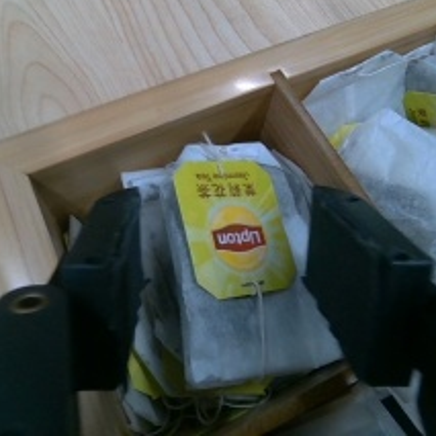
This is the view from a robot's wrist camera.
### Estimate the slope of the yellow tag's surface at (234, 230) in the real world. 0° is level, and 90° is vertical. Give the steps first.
Normal (right, down, forward): (0.32, -0.34, -0.89)
Up: (0.09, -0.39, -0.92)
Result: 14°

